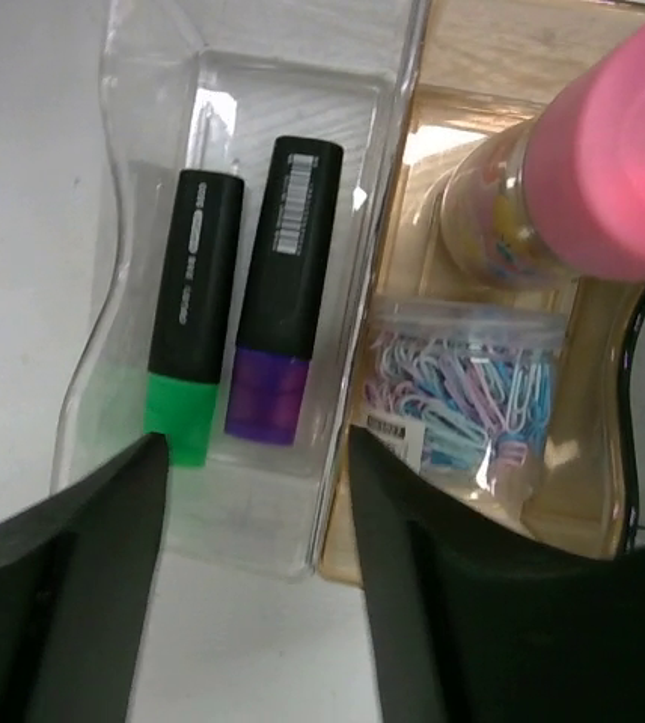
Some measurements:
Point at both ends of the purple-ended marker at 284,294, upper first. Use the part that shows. 311,138 and 258,442
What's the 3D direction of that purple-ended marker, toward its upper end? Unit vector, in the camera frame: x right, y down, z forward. [0.18, -0.98, -0.11]
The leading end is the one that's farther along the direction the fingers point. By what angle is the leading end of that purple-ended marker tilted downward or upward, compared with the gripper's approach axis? 48 degrees up.
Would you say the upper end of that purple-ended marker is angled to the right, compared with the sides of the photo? Yes.
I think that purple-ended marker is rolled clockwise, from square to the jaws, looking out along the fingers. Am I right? Yes.
